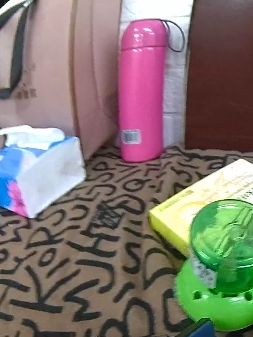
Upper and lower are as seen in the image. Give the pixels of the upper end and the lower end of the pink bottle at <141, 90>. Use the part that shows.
<146, 19> and <142, 161>
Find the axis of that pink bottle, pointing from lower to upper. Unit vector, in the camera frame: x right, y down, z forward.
x=-0.13, y=-0.95, z=-0.29
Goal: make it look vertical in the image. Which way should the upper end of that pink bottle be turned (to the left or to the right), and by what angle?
Turn it to the left by 2°.
